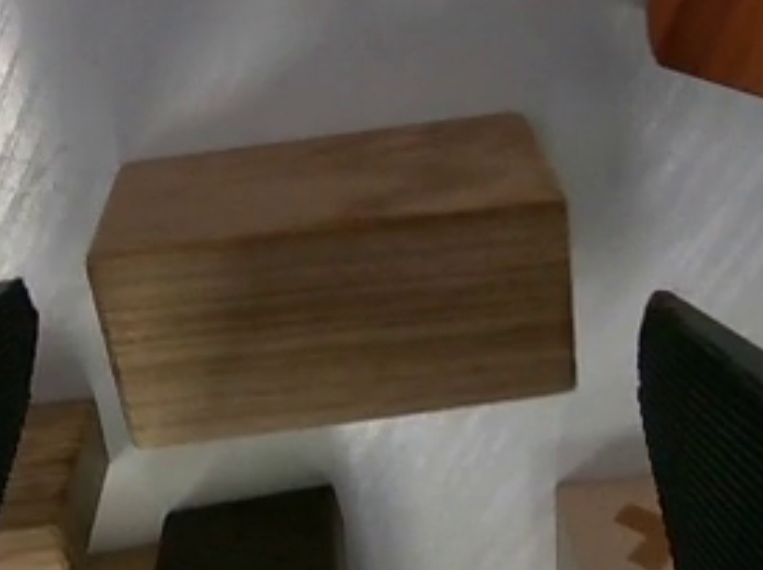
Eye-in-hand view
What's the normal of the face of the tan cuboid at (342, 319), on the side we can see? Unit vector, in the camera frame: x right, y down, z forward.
x=0.05, y=0.48, z=-0.87

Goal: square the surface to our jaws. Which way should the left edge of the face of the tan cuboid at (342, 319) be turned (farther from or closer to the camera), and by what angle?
turn it 3° farther from the camera

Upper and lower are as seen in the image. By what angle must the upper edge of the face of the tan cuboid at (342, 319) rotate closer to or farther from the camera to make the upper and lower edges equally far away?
turn it 31° farther from the camera

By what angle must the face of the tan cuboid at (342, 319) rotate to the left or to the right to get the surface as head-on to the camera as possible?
turn it 1° to the left

